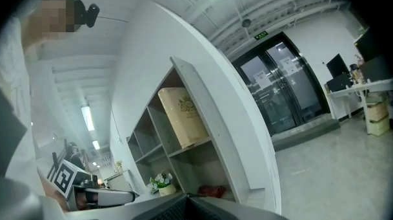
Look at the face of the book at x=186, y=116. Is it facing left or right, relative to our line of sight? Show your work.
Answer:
Normal (right, down, forward): x=0.47, y=-0.52, z=-0.72
Result: Right.
